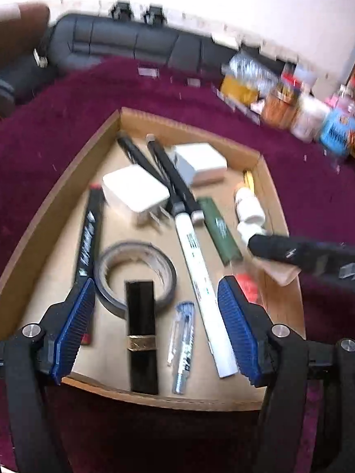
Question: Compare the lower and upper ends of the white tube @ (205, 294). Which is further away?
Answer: The upper end.

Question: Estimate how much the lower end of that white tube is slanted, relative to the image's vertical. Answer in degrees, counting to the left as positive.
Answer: -17

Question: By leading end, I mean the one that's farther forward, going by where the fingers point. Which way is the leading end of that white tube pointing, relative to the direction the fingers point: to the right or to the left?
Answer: To the left.

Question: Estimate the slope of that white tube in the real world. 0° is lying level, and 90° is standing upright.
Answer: 1°.

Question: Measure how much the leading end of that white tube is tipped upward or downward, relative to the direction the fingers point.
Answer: 36° upward.

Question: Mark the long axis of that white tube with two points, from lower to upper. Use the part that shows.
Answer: (228, 375) and (179, 213)

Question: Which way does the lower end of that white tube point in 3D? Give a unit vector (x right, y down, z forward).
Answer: (0.24, 0.81, -0.54)

